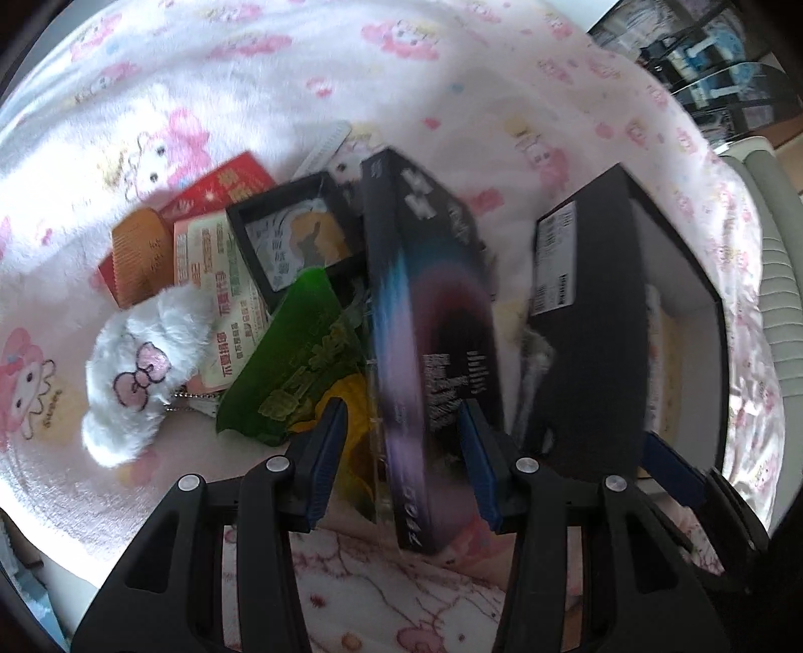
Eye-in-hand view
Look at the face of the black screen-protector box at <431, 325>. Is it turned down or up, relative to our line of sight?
up
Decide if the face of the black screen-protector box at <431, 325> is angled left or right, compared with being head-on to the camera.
right
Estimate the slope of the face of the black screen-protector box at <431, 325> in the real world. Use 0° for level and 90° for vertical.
31 deg
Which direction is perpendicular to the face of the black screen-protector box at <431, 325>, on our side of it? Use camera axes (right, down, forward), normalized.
(0.76, -0.16, -0.63)
